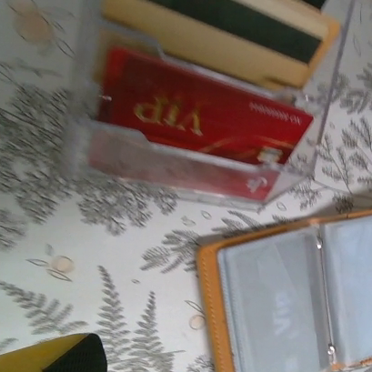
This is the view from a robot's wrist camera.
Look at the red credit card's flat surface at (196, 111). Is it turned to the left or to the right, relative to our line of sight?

Right.

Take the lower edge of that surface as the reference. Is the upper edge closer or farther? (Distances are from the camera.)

Closer.

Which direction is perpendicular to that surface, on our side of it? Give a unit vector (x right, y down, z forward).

(0.12, 0.65, -0.75)

